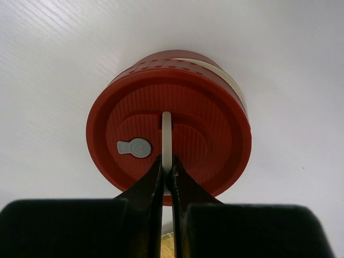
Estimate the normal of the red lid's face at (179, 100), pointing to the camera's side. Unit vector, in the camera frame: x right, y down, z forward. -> (0.00, 0.48, -0.88)
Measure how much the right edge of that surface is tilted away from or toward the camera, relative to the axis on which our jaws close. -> 0°
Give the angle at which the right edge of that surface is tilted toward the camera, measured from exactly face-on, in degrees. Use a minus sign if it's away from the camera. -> -2
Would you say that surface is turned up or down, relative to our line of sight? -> Down
